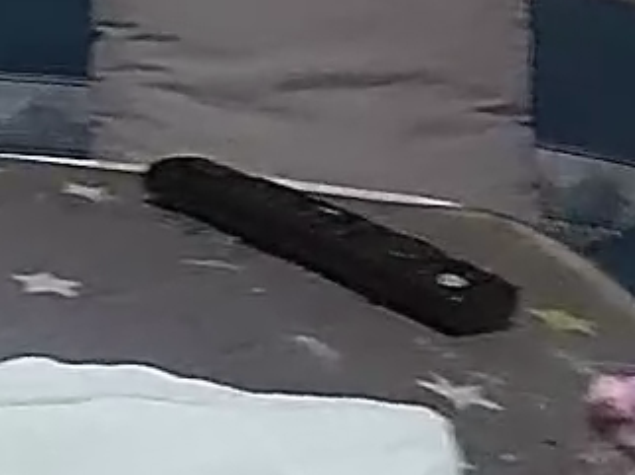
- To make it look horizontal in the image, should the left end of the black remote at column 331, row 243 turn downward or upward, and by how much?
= turn it down by 24 degrees
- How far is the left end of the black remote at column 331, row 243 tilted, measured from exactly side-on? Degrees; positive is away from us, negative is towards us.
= 38
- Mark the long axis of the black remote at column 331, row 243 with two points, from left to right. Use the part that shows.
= column 149, row 164 and column 509, row 328
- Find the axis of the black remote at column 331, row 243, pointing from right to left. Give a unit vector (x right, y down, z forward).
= x=-0.72, y=-0.31, z=0.62
